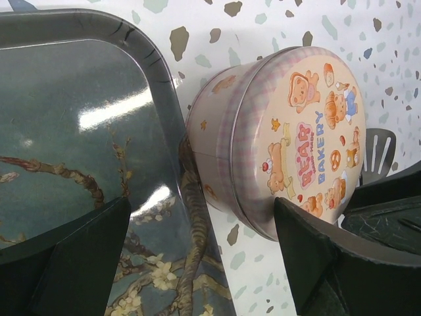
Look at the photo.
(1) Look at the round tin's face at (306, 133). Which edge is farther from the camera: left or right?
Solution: the right edge
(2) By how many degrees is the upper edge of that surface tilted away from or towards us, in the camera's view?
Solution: towards us by 3 degrees
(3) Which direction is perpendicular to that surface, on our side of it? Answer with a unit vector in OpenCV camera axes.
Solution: (0.52, 0.10, -0.85)
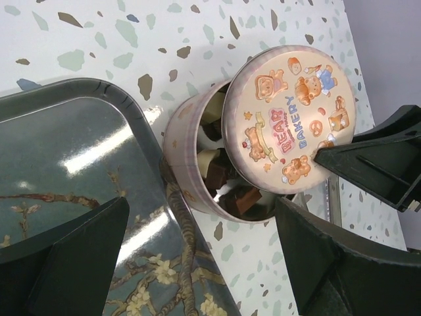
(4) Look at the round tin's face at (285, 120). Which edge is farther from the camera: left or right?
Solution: the right edge
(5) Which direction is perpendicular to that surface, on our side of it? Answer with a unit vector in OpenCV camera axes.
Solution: (0.31, 0.14, -0.94)
